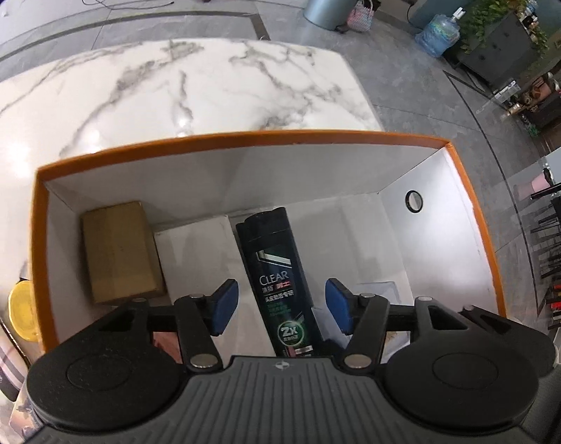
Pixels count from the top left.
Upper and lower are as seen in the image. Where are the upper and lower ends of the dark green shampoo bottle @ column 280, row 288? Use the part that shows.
column 256, row 213 and column 304, row 362

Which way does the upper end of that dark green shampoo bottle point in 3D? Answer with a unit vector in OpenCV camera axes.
x=-0.30, y=-0.93, z=0.21

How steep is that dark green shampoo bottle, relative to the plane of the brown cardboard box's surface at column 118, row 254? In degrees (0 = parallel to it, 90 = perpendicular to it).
0°

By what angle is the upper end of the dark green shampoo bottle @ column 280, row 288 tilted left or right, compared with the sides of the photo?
left by 18°

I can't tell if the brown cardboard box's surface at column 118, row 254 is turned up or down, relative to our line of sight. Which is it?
up

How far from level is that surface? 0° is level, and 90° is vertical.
5°

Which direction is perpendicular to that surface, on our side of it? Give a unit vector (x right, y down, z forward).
x=0.38, y=-0.32, z=-0.87

